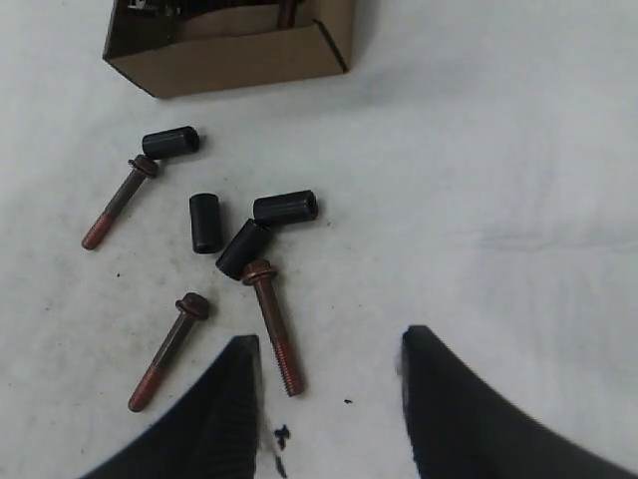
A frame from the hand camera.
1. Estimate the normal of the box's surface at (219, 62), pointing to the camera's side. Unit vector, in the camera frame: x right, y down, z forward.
[-0.01, 0.95, -0.30]
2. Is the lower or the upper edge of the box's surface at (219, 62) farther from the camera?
Lower.
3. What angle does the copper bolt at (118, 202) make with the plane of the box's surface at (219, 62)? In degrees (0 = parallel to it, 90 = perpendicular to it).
50°.
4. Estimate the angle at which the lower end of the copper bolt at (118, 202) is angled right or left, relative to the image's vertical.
35° left.
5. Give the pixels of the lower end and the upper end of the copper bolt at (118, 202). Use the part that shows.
(86, 248) and (149, 158)
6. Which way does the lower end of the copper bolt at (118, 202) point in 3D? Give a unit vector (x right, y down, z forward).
[-0.58, 0.82, 0.06]
